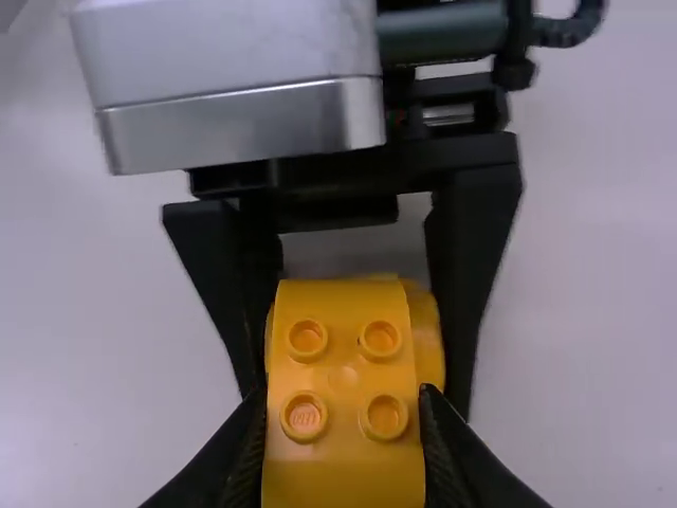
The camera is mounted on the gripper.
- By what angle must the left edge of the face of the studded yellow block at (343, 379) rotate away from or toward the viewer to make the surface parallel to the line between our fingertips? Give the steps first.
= Normal (right, down, forward): x=-0.01, y=-0.46, z=-0.89
Line between the fingertips: x=1.00, y=-0.01, z=-0.01
Result: Turn it 1 degree away from the viewer
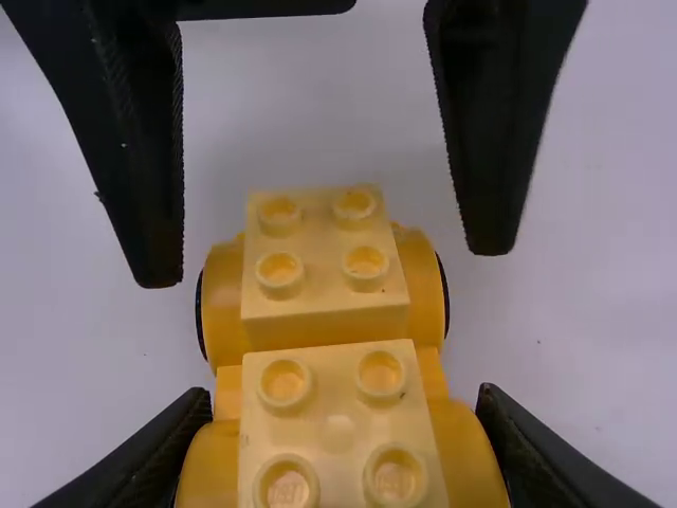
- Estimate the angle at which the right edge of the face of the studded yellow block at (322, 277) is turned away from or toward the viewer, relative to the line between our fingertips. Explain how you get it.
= Normal (right, down, forward): x=-0.05, y=-0.57, z=-0.82
Line between the fingertips: x=1.00, y=-0.01, z=-0.01
Result: 2 degrees toward
